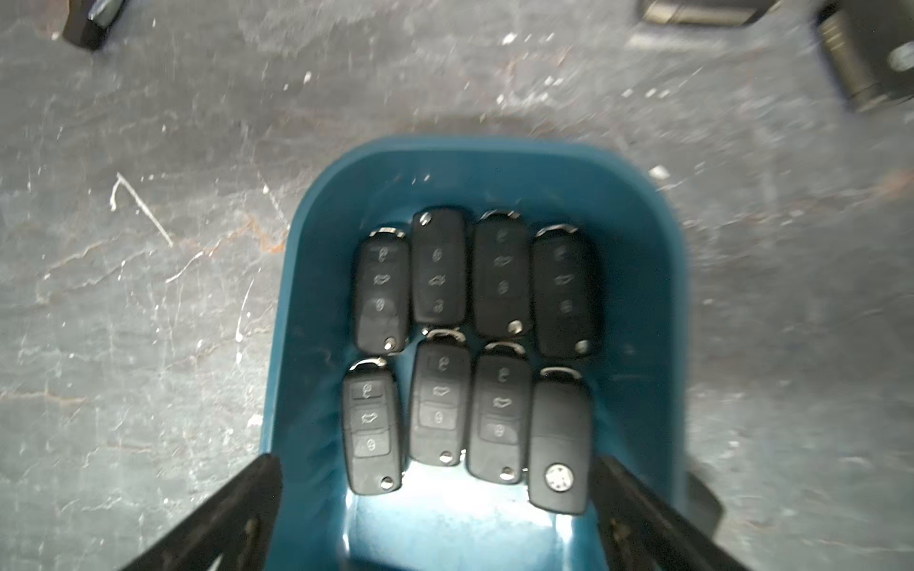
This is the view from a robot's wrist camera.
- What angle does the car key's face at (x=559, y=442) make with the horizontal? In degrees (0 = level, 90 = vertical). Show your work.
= Normal (right, down, forward): x=-0.12, y=-0.12, z=-0.99
Up: x=-0.06, y=-0.07, z=-1.00
Result: 4°
